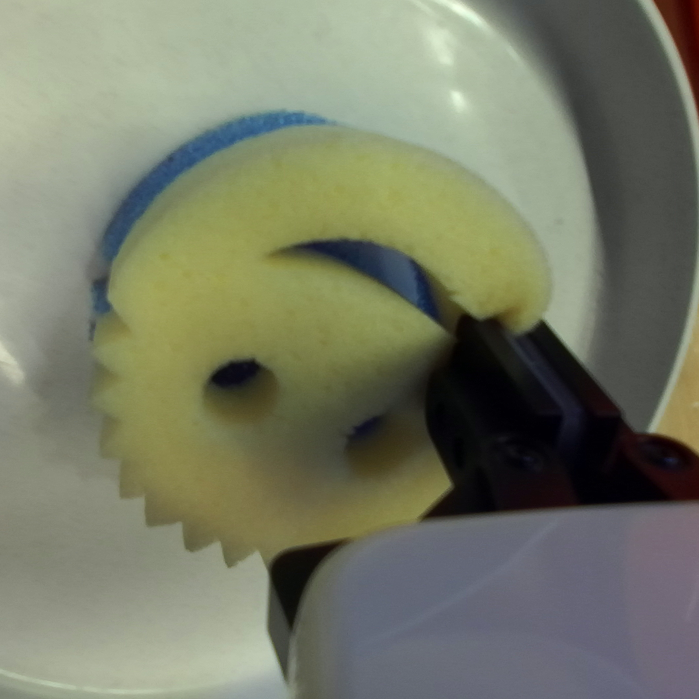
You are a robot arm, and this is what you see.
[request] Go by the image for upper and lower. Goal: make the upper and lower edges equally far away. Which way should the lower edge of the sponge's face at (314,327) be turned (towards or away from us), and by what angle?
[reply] Turn it 26 degrees towards us
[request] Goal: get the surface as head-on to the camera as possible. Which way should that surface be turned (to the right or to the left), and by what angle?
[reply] Turn it 12 degrees left
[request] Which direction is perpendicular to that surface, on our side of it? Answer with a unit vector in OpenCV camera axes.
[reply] [0.22, 0.46, -0.86]
